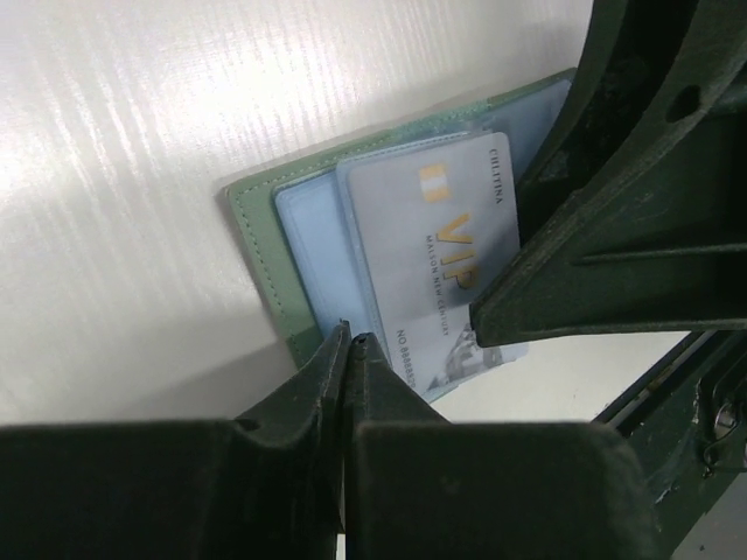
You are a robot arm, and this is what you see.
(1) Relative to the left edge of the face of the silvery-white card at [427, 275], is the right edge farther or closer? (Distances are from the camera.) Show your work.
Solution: Normal (right, down, forward): [0.22, 0.27, -0.94]
Result: Farther
